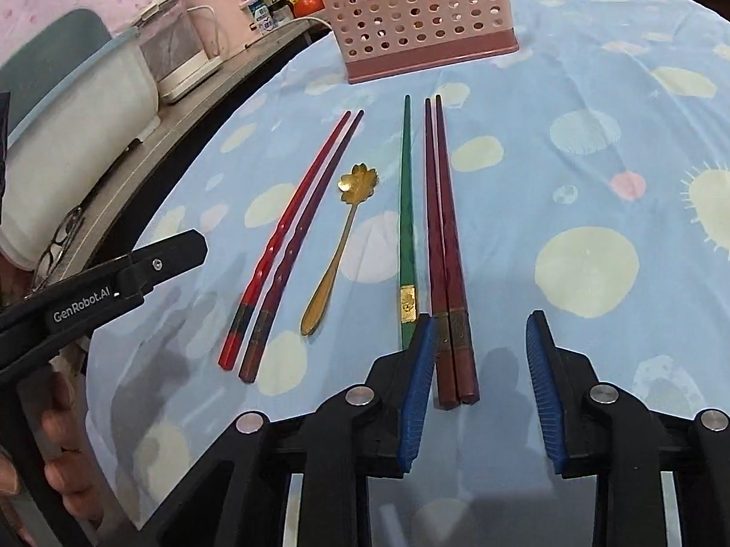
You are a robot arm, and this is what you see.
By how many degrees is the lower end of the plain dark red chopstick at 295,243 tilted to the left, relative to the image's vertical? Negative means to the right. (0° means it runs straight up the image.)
24
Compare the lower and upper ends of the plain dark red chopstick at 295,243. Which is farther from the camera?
Upper.
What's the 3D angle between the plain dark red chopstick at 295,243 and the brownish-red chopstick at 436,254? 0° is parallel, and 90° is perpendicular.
10 degrees.
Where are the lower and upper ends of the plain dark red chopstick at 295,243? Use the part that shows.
244,382 and 362,111
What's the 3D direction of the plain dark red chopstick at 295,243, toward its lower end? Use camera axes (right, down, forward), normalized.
[-0.23, 0.81, -0.55]
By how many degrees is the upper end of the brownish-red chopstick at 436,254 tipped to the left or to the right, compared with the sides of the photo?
4 degrees left.
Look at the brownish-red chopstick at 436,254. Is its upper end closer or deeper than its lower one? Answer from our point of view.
Deeper.
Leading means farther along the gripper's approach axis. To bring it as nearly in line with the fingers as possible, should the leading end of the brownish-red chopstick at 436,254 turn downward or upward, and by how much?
Turn it 31 degrees down.
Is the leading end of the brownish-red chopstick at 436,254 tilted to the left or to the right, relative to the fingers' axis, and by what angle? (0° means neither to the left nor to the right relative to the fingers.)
9 degrees left.
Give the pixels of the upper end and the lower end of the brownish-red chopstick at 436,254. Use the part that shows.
428,98 and 450,408
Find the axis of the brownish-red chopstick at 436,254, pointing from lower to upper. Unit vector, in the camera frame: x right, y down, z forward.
[0.07, -0.78, 0.62]
